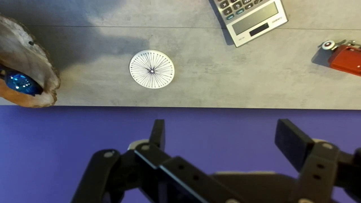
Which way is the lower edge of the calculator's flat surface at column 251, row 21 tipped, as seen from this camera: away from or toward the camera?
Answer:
Away
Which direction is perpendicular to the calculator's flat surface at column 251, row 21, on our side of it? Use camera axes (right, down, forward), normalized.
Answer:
[-0.12, 0.56, -0.82]
